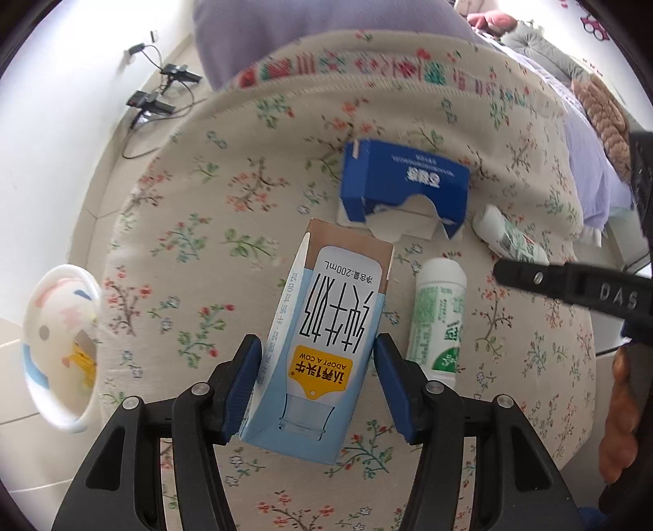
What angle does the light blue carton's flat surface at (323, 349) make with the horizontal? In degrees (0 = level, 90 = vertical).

8 degrees

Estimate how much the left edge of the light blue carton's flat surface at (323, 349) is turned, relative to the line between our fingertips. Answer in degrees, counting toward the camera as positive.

4

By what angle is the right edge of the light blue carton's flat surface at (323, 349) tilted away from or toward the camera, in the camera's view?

6 degrees away from the camera

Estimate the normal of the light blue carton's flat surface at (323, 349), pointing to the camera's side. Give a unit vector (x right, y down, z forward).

(0.12, -0.26, -0.96)

